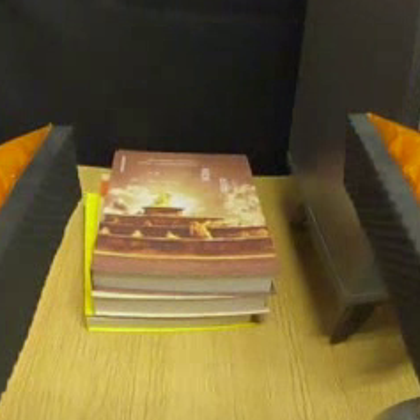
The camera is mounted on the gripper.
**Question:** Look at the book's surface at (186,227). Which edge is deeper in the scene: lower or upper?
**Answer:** Upper.

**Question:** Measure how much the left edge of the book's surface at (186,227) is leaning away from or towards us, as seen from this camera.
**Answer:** Towards by 7 deg.

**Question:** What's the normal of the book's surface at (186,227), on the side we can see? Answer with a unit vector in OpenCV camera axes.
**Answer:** x=0.09, y=-0.79, z=-0.60

